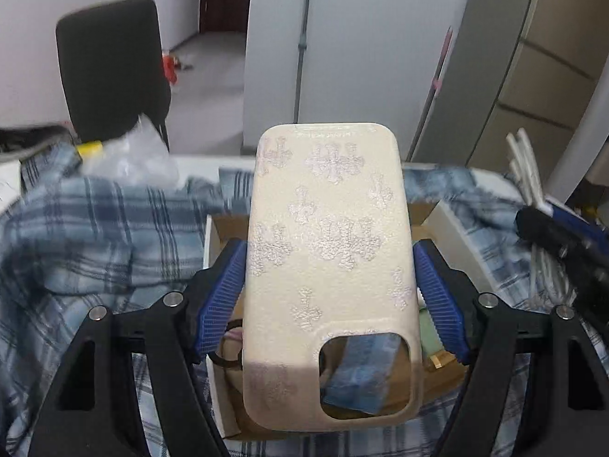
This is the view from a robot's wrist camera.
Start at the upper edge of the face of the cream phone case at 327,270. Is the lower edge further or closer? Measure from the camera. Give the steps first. Normal (right, down, forward): [-0.06, -0.35, -0.94]
Result: Closer
